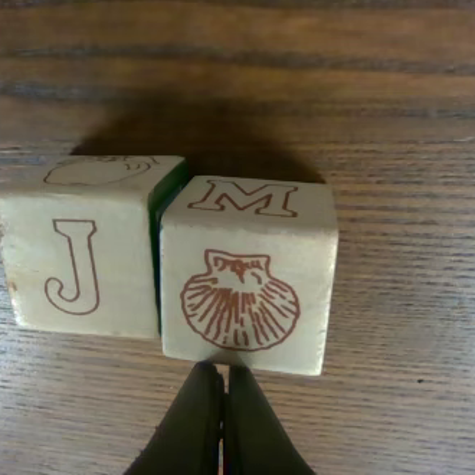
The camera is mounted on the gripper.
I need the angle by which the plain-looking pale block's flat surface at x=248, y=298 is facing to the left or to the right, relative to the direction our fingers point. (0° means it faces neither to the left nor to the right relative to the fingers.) Left by 8 degrees.
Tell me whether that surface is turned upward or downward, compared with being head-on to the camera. Down.
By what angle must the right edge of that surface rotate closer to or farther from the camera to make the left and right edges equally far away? Turn it farther from the camera by 6 degrees.
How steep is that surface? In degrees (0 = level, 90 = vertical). 1 degree.
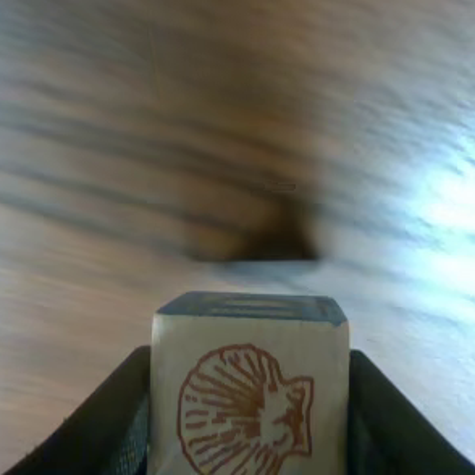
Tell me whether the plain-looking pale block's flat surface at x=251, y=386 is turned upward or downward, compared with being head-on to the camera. Down.
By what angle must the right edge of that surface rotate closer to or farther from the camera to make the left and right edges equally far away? Turn it farther from the camera by 2 degrees.
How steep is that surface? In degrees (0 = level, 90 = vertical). 39 degrees.
